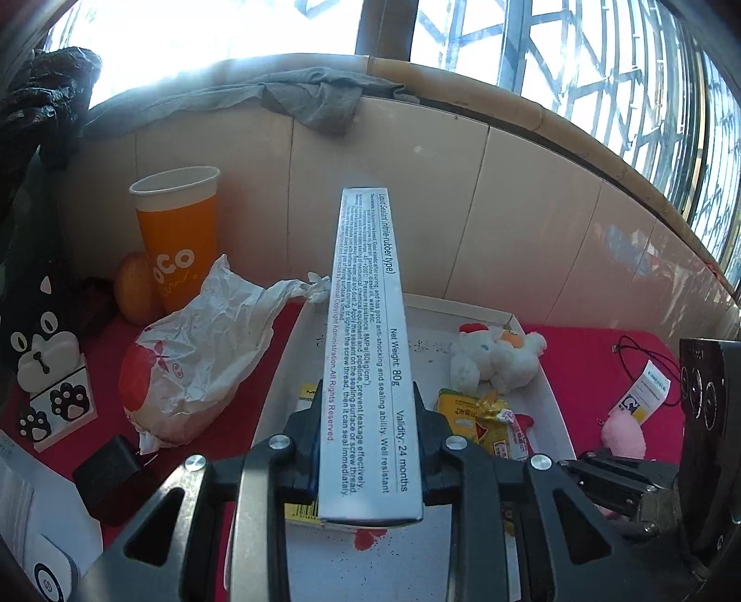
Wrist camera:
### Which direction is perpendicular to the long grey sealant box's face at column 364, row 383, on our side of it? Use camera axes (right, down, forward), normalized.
(0.00, -0.65, -0.76)

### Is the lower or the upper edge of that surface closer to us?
lower

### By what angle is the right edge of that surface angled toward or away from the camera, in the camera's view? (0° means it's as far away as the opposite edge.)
toward by 1 deg

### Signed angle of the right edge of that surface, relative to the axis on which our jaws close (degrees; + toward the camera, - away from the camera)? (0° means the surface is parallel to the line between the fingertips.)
1

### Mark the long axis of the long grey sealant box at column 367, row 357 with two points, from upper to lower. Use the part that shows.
column 362, row 188 and column 372, row 525

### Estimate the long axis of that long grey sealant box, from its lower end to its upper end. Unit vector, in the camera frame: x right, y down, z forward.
(-0.03, -0.76, 0.65)

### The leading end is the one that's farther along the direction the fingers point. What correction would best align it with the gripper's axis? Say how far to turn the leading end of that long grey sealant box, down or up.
turn it down by 37 deg

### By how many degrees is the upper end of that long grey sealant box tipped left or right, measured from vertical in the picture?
left by 2 deg

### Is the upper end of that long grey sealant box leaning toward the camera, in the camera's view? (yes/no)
no

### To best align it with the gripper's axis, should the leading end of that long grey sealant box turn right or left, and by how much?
turn it right by 2 deg

